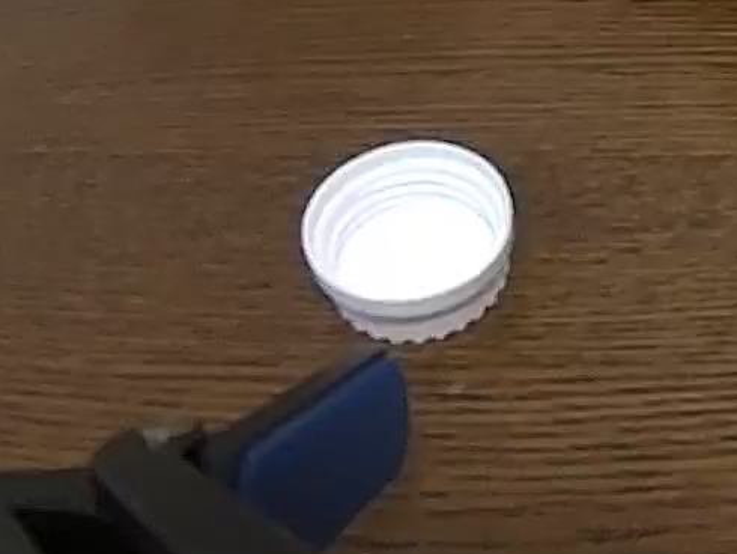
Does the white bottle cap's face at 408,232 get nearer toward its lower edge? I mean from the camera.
yep
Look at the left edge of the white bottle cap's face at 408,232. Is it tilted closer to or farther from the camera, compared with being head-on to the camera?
farther
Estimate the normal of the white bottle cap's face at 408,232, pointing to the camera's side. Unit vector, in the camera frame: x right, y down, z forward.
(-0.19, -0.59, -0.78)
